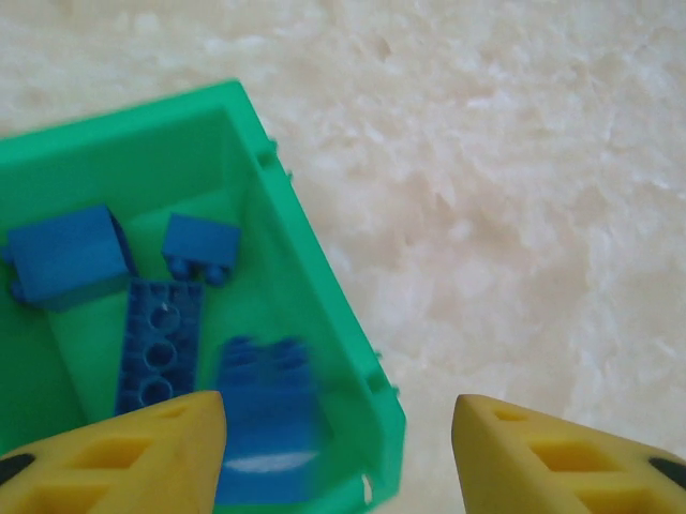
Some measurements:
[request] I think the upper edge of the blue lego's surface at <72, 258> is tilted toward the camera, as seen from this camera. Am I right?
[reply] Nope.
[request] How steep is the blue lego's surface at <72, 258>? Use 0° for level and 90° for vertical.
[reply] 3°.
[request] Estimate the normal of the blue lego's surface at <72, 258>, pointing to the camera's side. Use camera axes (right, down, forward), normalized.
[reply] x=0.31, y=-0.21, z=-0.93
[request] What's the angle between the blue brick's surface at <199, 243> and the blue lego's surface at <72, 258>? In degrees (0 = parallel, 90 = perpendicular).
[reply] 3°.
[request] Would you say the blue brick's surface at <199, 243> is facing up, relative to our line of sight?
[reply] Yep.
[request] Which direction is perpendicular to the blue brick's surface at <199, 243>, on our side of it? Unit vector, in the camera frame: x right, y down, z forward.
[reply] x=0.26, y=-0.23, z=-0.94
